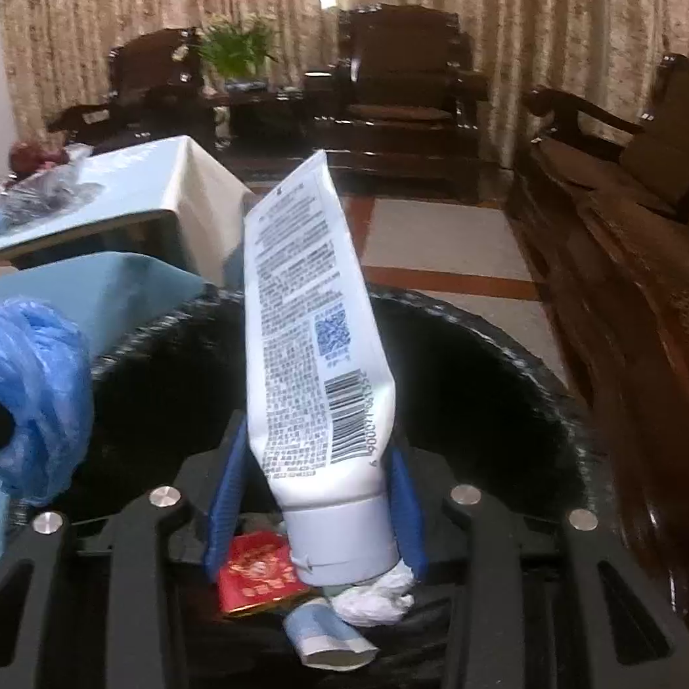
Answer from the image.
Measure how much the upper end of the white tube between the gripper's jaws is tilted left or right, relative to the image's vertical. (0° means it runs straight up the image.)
Left by 8°
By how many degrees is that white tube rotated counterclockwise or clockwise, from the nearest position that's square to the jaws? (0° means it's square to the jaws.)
Counterclockwise by 10°
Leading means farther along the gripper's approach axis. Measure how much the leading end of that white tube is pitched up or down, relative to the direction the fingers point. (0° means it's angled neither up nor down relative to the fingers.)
Up by 47°
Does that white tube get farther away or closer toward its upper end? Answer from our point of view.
Farther away
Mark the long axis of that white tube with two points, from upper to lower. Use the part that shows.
(285, 155) and (347, 592)
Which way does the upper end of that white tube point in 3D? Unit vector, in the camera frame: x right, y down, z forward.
x=-0.16, y=-0.91, z=0.39
